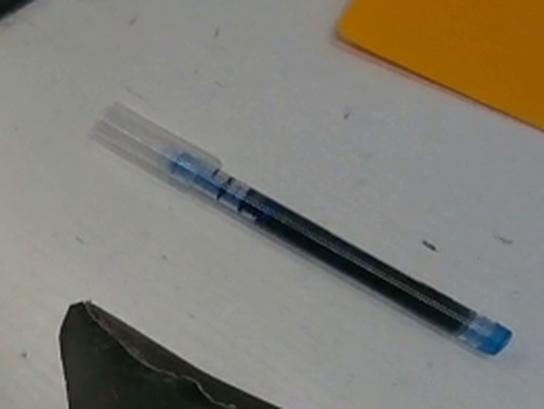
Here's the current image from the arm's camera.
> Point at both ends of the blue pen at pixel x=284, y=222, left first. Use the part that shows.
x=102, y=117 and x=502, y=348
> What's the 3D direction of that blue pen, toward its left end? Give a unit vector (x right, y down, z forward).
x=-0.84, y=-0.53, z=0.05
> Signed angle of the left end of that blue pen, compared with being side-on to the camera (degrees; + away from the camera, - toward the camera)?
2
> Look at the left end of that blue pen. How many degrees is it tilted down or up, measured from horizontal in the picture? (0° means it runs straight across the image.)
up by 30°
